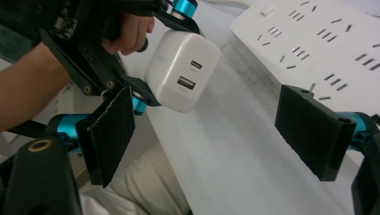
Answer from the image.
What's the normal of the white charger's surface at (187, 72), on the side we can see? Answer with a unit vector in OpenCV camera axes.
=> x=0.24, y=0.35, z=-0.91
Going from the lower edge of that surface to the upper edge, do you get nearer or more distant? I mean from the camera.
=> nearer
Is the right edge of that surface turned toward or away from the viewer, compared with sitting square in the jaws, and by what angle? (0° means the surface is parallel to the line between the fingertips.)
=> away by 14°
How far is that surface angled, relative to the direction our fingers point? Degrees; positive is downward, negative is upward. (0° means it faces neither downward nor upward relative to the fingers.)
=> 3
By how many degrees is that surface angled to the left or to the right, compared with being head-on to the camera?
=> right by 13°
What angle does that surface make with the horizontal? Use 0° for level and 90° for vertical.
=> 68°
